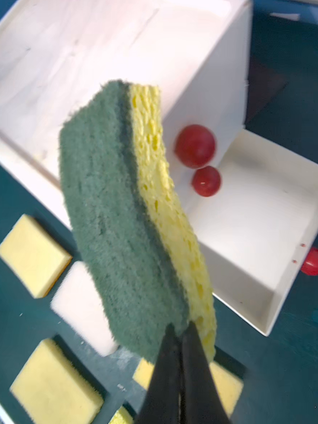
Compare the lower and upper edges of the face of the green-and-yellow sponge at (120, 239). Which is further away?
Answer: The lower edge
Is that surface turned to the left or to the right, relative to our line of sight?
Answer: To the left
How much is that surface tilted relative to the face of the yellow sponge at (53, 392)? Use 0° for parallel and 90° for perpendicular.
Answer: 29°
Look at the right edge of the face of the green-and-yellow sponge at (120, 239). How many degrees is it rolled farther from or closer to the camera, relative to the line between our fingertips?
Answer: 33° closer to the camera
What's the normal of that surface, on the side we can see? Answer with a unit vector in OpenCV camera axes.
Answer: x=-0.61, y=0.12, z=-0.79
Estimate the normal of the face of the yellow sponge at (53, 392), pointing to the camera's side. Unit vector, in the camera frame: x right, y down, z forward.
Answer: x=-0.31, y=-0.27, z=-0.91
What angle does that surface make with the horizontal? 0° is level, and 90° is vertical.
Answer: 1°
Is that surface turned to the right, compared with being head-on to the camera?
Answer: No
